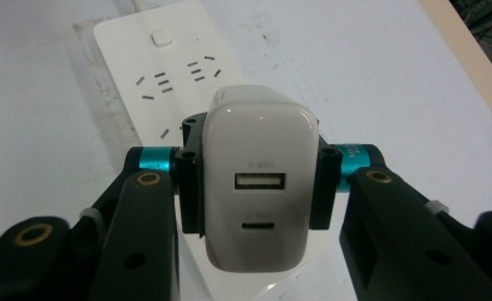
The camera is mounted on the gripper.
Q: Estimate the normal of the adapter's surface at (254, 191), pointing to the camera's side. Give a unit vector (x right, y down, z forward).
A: x=0.06, y=0.28, z=-0.96
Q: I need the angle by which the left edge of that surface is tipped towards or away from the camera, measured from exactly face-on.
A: towards the camera by 5 degrees
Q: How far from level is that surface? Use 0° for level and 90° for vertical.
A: 34 degrees
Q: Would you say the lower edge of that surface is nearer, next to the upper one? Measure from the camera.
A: nope
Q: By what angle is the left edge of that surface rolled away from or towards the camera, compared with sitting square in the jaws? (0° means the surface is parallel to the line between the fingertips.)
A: away from the camera by 1 degree
